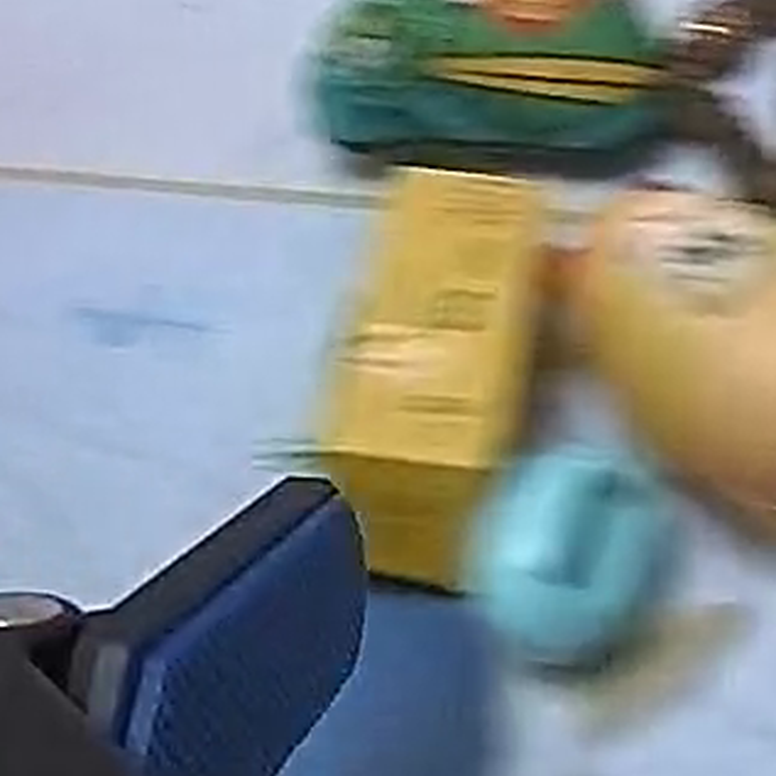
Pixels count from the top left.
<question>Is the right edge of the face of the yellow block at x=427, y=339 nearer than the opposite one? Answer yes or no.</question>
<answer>Yes</answer>
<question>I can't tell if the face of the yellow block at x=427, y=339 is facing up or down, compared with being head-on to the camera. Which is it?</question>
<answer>Up</answer>
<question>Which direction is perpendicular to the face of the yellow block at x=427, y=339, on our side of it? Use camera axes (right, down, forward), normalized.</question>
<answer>[-0.14, -0.62, -0.77]</answer>
